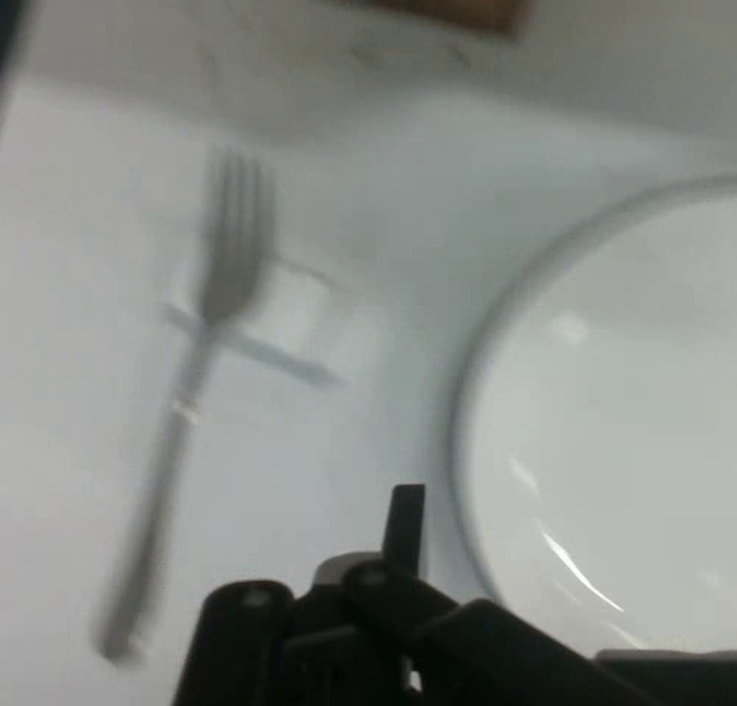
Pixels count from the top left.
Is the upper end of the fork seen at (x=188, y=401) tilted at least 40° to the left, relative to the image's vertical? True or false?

False

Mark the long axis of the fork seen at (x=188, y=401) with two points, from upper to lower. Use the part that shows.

(x=260, y=162) and (x=109, y=660)

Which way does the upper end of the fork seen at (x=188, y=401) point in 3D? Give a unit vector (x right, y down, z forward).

x=0.28, y=-0.96, z=0.01

